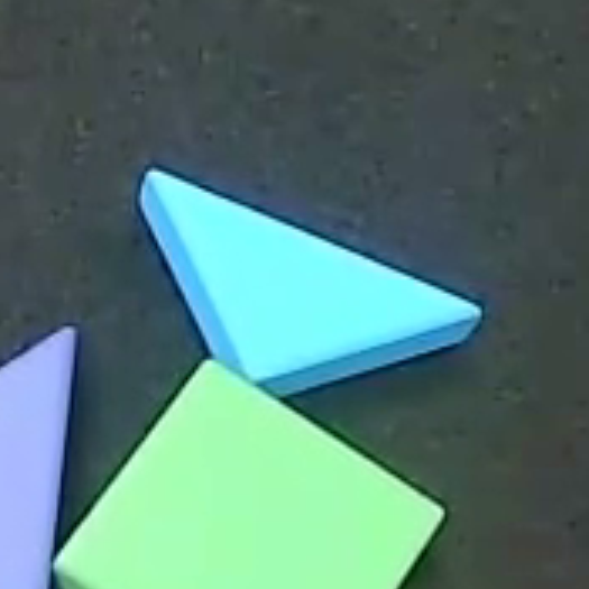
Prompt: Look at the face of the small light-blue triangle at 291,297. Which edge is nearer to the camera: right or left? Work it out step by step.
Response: Normal (right, down, forward): [0.23, -0.51, -0.83]
Result: The left edge

